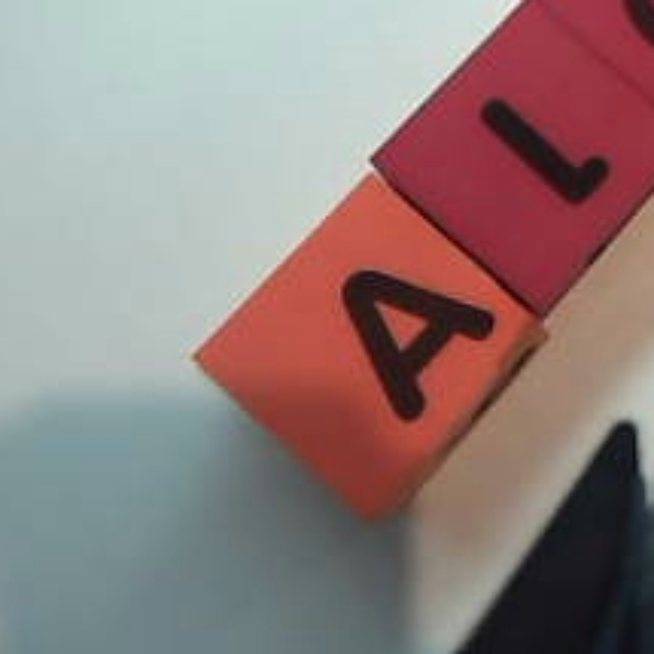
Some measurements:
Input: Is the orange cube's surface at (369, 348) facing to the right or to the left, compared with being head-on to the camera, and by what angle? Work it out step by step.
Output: Normal (right, down, forward): x=-0.18, y=-0.07, z=-0.98
Result: 9 degrees to the left
